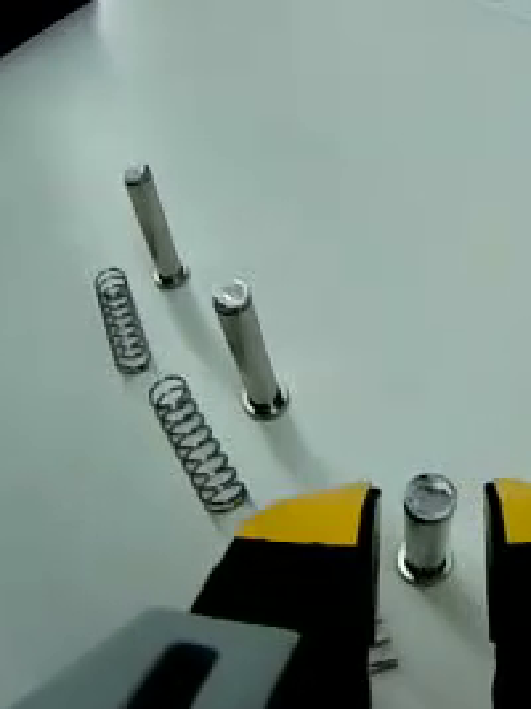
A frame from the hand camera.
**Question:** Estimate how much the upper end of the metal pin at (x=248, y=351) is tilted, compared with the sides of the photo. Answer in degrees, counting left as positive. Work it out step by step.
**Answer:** Ends: upper (x=226, y=283); lower (x=273, y=417)
Result: 19

